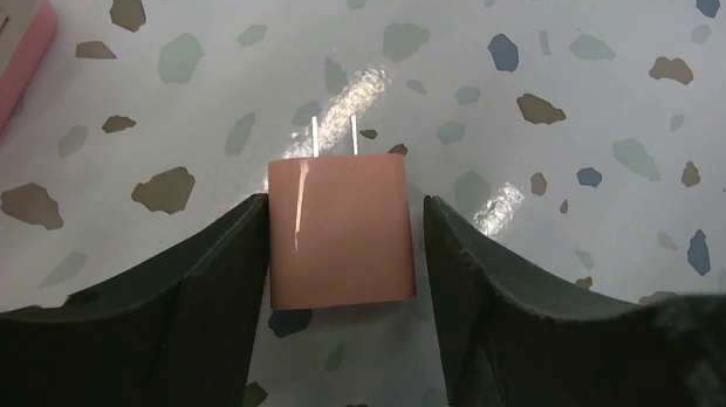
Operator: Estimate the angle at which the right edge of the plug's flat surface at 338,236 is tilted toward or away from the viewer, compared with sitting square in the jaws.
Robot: 4 degrees away from the viewer
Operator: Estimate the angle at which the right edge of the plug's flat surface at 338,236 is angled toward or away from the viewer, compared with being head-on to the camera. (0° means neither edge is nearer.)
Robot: 1 degree away from the viewer
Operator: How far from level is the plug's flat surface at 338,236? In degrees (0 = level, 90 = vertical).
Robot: 2 degrees
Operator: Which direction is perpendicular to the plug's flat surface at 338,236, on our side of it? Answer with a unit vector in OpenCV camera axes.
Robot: [0.07, -0.09, -0.99]
